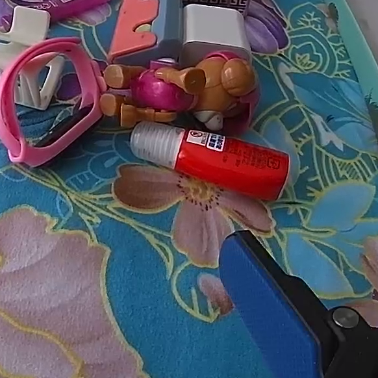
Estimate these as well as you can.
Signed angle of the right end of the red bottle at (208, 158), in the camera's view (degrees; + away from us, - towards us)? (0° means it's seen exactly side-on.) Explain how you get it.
Ends: right (285, 182); left (131, 134)
Axis, left to right (right, down, forward): (0.94, 0.32, -0.08)
Result: -4

